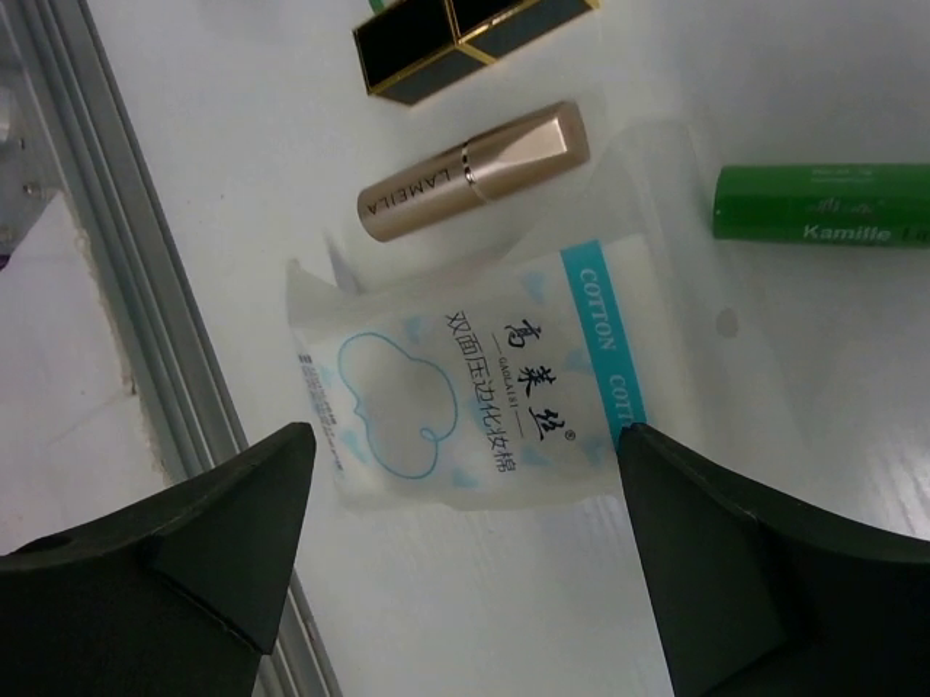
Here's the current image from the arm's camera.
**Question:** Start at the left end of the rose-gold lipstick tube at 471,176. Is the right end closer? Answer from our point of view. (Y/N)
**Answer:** Y

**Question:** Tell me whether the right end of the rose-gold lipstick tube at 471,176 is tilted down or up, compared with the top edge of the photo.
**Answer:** up

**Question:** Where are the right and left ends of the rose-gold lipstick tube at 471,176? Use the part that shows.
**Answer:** 585,129 and 361,221

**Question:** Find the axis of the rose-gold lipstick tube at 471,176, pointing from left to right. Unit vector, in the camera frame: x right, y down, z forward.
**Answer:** [0.81, -0.17, -0.56]

